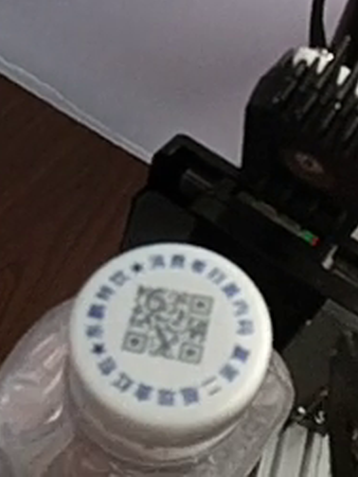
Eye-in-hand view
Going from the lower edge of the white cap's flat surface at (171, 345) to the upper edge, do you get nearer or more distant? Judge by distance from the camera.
more distant
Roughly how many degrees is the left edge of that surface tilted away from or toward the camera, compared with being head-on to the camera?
6 degrees toward
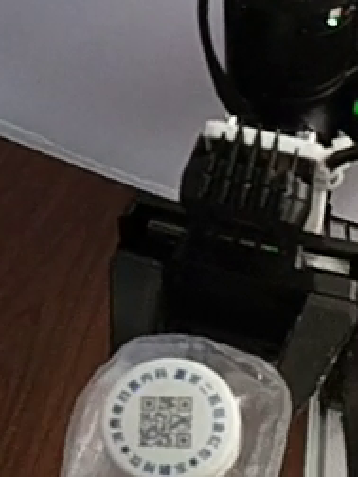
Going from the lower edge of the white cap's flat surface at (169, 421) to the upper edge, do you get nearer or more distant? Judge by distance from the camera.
more distant
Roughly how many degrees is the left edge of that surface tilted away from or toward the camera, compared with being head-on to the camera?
7 degrees away
